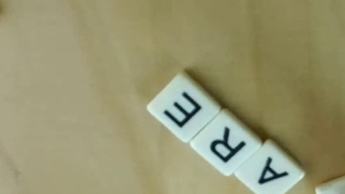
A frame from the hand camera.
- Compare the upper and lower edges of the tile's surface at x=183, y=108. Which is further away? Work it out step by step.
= Normal (right, down, forward): x=-0.25, y=0.27, z=-0.93
Result: lower
